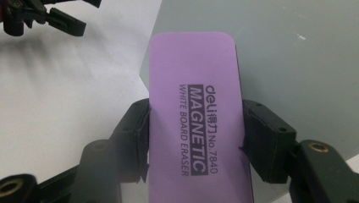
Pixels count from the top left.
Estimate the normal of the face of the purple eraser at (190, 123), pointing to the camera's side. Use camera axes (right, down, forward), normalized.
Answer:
[0.00, -0.21, -0.98]
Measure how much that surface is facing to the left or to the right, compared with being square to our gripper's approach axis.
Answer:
1° to the left.
